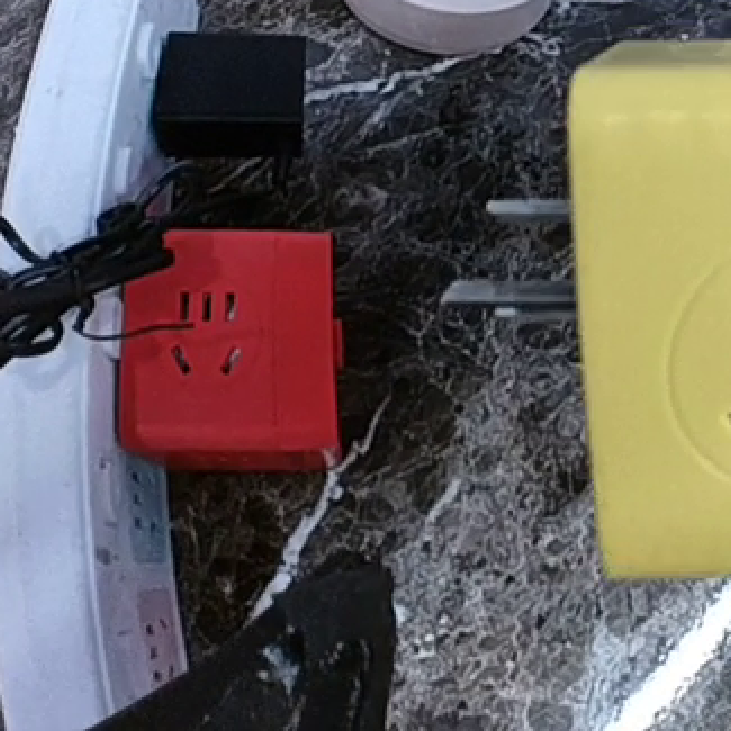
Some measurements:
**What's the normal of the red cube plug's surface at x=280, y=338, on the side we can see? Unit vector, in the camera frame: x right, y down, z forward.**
x=0.02, y=-0.23, z=-0.97

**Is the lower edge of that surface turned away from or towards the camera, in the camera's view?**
towards

